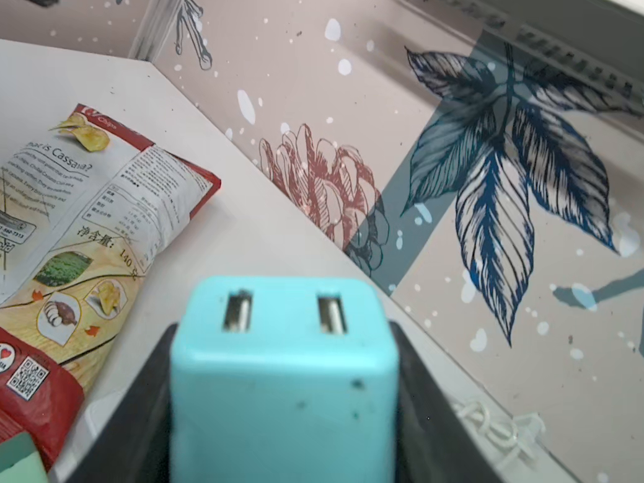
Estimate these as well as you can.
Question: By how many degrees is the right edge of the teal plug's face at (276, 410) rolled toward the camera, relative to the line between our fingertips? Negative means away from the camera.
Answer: 0

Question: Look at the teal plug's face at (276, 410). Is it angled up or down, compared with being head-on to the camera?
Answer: down

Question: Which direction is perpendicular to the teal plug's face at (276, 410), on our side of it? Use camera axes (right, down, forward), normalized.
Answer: [0.10, 0.34, -0.94]

